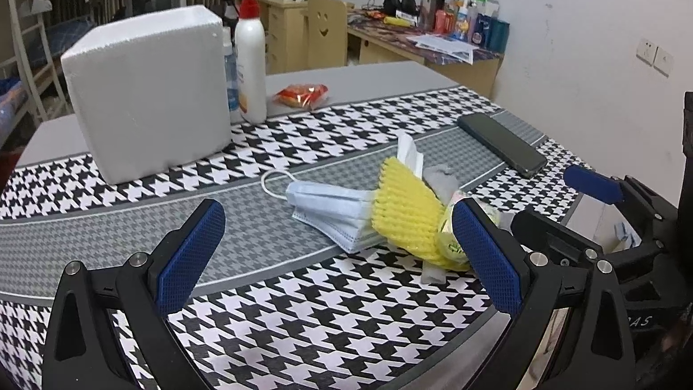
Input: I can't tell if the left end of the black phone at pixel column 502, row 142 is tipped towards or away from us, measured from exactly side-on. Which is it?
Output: away
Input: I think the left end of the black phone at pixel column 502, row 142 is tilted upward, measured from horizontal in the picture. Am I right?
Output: yes
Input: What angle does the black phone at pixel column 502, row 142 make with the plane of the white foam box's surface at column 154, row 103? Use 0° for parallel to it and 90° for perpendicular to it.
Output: 80 degrees
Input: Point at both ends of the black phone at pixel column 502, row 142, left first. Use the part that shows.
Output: column 461, row 113 and column 540, row 172
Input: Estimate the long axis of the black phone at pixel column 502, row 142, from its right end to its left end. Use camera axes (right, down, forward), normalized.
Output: x=-0.45, y=-0.67, z=0.58
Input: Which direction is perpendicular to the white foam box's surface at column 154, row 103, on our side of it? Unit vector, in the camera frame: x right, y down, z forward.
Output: x=0.59, y=0.64, z=-0.49
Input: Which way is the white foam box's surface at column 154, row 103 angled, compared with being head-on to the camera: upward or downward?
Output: down
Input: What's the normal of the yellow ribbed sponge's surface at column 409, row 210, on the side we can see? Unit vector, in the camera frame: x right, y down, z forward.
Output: x=0.56, y=-0.36, z=-0.74
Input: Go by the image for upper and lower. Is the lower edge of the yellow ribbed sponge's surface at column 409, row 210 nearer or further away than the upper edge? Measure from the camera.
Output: nearer
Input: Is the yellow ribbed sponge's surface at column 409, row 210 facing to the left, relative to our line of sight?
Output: no
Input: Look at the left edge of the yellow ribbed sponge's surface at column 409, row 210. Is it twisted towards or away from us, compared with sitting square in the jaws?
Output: towards
